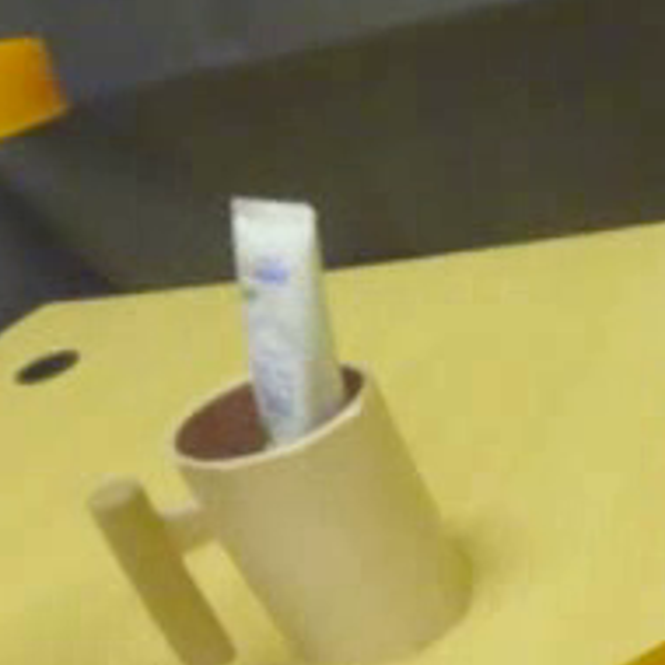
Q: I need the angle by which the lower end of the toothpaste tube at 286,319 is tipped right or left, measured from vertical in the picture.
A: Right by 6°
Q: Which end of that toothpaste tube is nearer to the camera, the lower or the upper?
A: The upper end
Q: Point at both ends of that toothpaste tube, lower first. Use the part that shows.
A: 301,441 and 275,196
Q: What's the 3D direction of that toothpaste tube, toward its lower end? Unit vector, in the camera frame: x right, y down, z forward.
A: x=0.07, y=0.96, z=0.28
